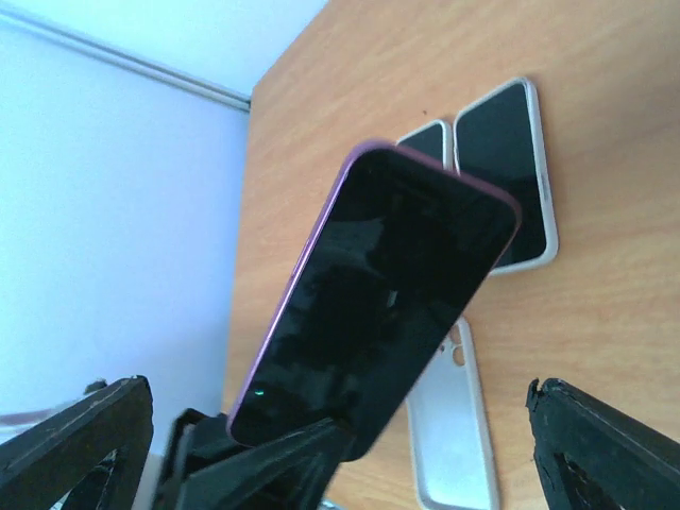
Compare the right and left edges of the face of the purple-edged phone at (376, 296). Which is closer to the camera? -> left
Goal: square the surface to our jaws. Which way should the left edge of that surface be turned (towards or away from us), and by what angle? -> turn it away from us by 5 degrees
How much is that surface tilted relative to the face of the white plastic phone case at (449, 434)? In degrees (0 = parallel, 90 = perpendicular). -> 70 degrees
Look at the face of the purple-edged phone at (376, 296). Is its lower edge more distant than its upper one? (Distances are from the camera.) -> yes
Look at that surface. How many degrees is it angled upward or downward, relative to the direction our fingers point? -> down by 1 degree
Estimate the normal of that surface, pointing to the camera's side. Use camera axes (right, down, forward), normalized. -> (0.08, 0.46, -0.89)
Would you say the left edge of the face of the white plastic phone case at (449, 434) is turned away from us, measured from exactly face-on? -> yes
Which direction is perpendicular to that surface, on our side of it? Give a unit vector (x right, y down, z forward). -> (-0.83, -0.15, -0.53)
